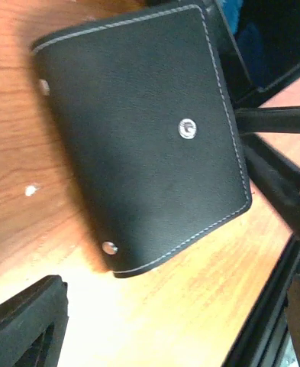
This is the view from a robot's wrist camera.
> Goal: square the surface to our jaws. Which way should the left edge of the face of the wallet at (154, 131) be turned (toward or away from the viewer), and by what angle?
turn it away from the viewer by 28 degrees
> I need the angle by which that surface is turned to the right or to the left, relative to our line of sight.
right by 24 degrees
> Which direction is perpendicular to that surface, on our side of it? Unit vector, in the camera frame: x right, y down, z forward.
x=0.39, y=0.11, z=-0.91
